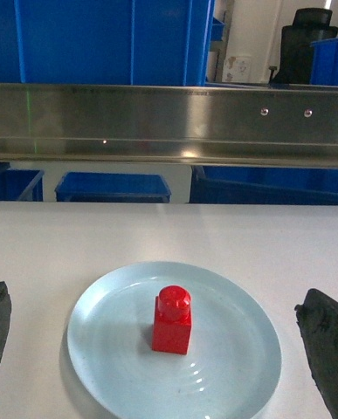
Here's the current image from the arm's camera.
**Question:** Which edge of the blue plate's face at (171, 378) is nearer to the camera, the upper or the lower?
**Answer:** The lower edge

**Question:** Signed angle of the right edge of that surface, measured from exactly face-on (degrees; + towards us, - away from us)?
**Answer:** -7

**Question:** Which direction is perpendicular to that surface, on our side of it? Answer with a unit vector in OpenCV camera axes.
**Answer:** x=0.07, y=-0.87, z=-0.49

